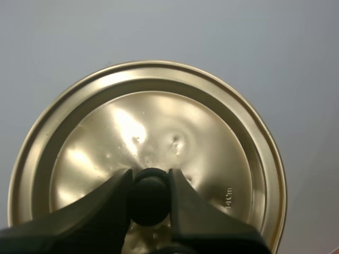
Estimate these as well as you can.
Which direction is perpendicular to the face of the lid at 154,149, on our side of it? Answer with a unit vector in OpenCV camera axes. (0.02, -0.11, -0.99)
